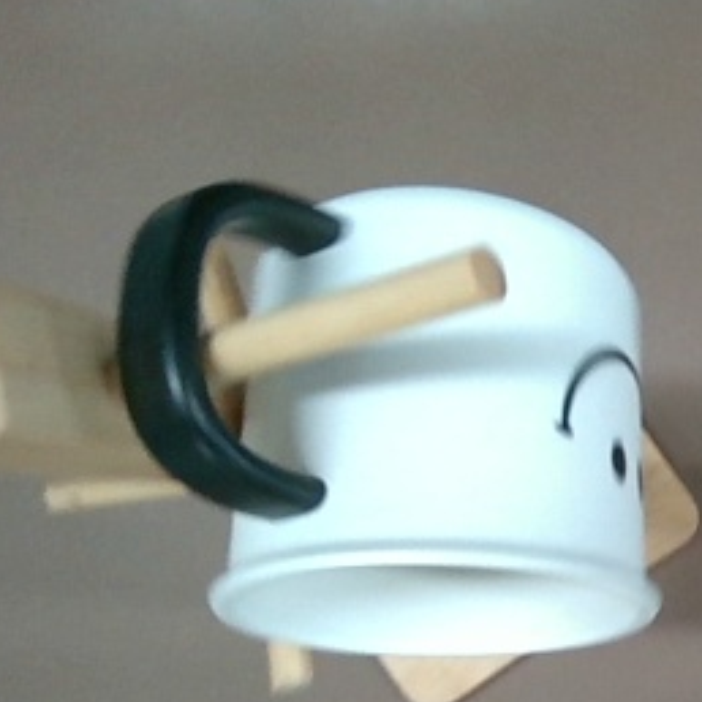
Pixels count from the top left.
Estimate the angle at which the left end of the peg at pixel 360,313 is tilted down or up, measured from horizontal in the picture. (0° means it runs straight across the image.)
Down by 18 deg.
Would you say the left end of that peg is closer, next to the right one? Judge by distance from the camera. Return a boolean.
False
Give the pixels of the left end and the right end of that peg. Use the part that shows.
206,363 and 503,268
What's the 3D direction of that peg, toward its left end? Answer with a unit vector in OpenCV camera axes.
[-0.75, 0.27, 0.61]
